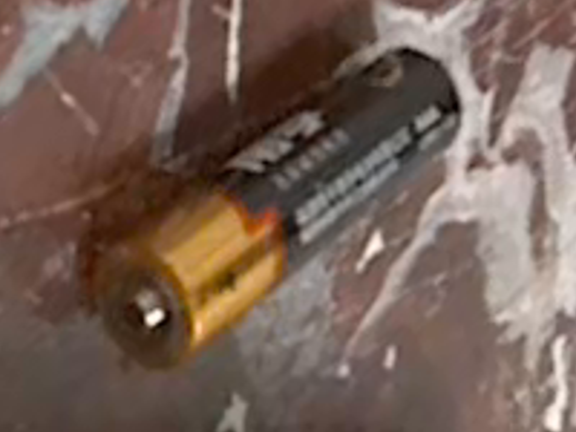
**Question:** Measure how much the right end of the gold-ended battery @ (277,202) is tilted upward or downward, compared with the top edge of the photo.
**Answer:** Upward by 38°.

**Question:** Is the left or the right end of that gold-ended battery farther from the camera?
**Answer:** The right end.

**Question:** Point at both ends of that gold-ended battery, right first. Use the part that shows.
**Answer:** (448,68) and (111,333)

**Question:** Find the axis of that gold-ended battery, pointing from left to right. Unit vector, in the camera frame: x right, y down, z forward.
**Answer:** x=0.55, y=-0.42, z=0.72

